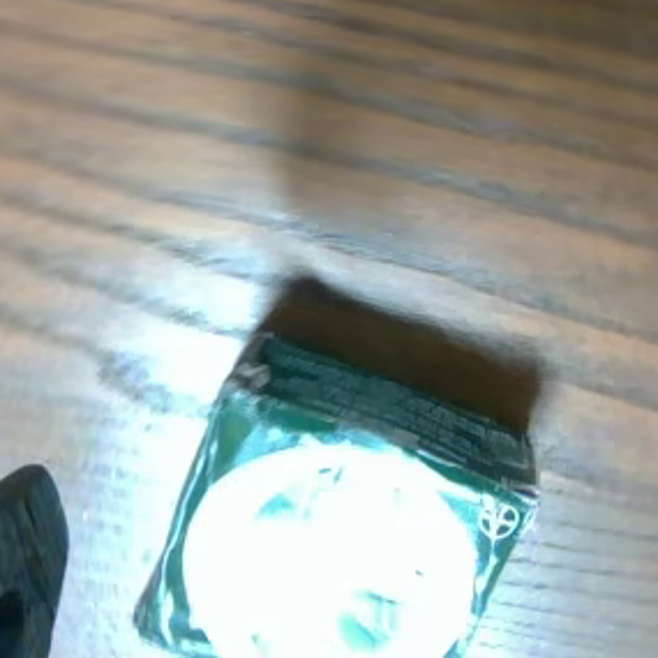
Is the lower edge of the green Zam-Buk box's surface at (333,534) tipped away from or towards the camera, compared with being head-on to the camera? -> away from the camera
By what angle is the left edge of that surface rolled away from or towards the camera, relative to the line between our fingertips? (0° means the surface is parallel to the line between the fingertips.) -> away from the camera by 1°
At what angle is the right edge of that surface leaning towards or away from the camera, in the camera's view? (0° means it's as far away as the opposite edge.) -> towards the camera by 6°
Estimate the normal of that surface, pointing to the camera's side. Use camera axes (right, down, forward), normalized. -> (-0.10, 0.24, -0.96)
